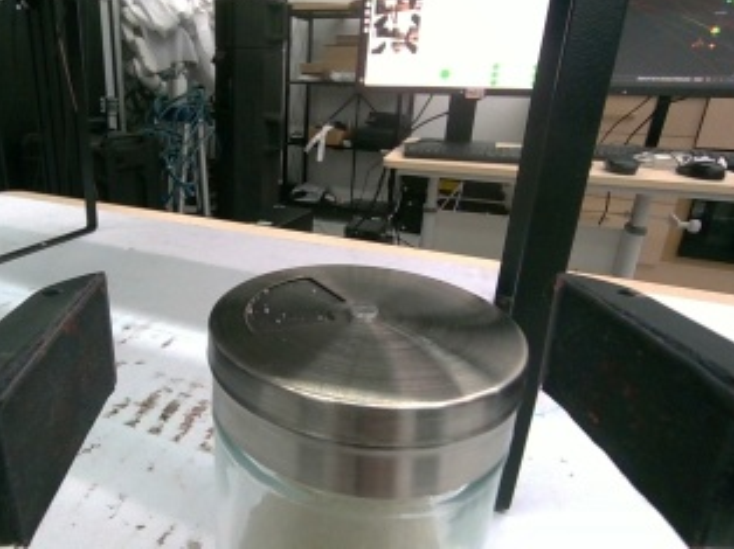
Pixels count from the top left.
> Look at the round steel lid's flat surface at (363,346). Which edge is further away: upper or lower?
upper
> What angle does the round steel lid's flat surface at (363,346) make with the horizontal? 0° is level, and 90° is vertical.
1°
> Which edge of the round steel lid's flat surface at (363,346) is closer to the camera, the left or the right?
left
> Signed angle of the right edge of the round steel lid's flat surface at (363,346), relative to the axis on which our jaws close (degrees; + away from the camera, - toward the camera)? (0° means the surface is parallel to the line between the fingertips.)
1
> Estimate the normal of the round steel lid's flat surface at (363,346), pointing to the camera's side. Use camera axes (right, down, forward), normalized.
[0.08, -0.93, -0.35]
